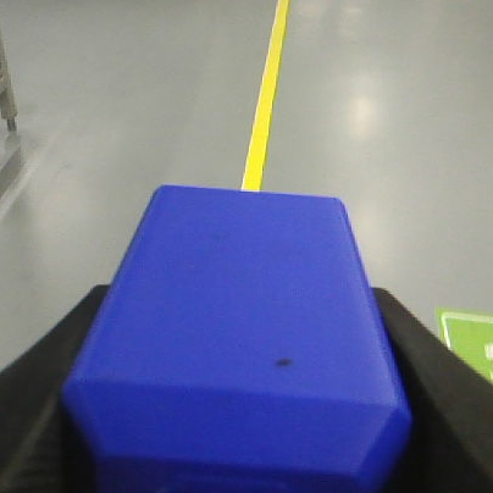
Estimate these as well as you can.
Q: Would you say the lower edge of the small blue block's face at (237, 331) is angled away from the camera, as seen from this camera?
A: no
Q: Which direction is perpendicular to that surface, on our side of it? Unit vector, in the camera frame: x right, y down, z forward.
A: [0.02, -0.90, -0.44]
